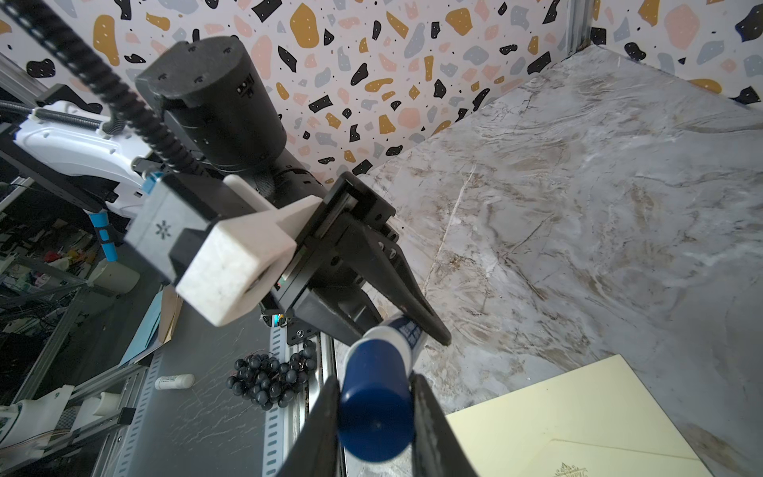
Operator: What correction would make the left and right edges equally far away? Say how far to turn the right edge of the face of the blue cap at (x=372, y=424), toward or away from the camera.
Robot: turn it away from the camera by 3°
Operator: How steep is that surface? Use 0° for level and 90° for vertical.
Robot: 46°
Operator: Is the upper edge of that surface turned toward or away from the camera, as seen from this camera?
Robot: toward the camera
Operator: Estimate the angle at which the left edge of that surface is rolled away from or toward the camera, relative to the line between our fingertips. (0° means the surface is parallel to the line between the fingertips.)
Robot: away from the camera by 3°
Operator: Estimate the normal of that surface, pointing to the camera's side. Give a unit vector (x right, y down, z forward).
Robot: [-0.01, 0.08, -1.00]
